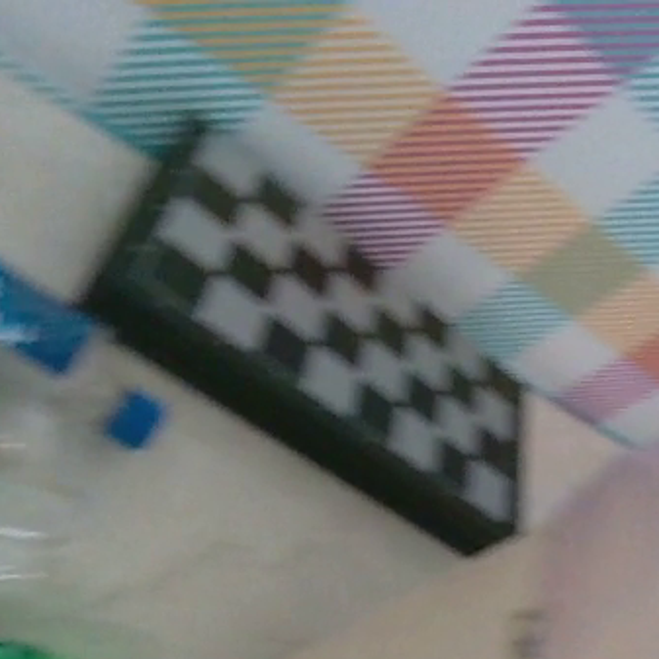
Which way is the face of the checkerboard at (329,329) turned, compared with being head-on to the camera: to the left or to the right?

to the right

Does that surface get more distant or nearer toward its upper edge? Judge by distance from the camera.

more distant

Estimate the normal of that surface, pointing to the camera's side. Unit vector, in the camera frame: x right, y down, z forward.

[0.62, -0.48, -0.62]

